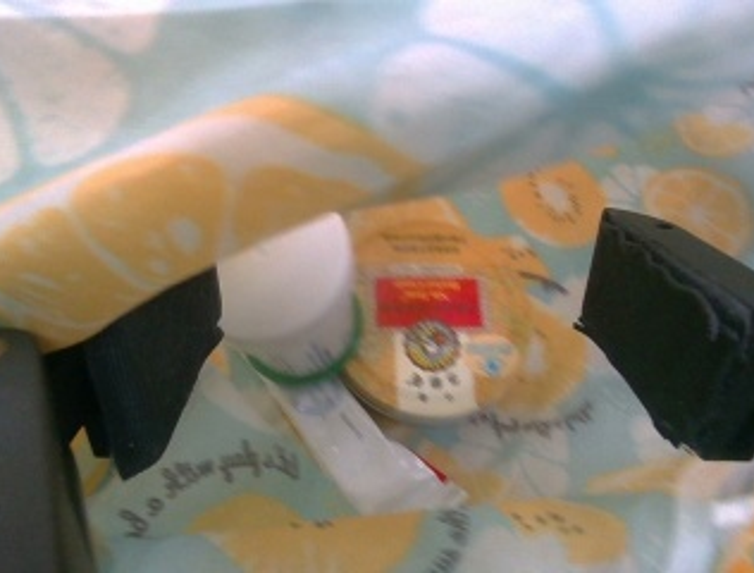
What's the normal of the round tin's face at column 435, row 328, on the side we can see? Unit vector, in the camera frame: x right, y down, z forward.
x=0.08, y=-0.39, z=-0.92
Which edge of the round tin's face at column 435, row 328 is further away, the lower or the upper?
the upper edge
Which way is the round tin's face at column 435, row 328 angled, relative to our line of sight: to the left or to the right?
right
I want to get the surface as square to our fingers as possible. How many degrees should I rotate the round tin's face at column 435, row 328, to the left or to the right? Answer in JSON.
{"turn": "left", "degrees": 5}
